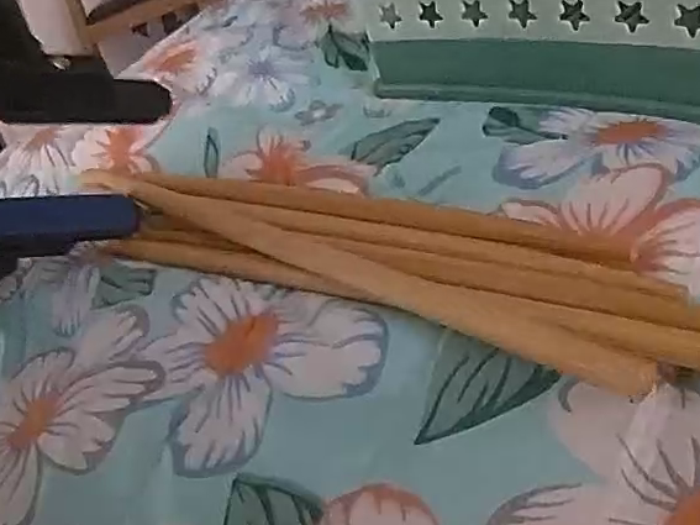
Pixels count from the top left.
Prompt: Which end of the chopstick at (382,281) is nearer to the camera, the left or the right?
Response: Right.

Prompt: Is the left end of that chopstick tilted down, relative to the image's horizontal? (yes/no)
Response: No.

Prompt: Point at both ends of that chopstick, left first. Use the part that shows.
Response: (113,182) and (656,385)

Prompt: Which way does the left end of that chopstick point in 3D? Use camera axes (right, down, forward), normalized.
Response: x=-0.68, y=-0.25, z=0.69

